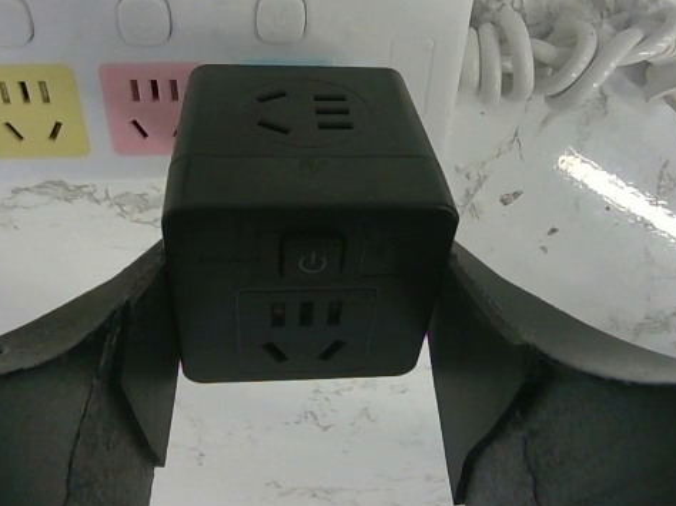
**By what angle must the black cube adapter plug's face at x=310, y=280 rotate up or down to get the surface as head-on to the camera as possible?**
turn it 45° up

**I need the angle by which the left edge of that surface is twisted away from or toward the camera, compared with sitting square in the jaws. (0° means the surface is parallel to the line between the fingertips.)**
4° toward

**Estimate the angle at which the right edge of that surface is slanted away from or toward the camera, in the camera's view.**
4° away

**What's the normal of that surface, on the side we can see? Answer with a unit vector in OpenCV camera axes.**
(0.09, 0.67, -0.73)

